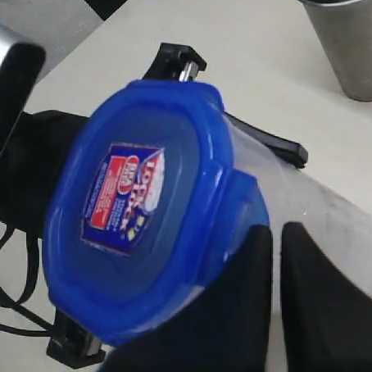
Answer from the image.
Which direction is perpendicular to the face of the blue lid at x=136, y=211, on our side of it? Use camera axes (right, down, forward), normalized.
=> (-0.69, -0.24, -0.68)
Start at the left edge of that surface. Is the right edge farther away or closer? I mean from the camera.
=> closer
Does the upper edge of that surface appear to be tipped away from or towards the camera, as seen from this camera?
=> away
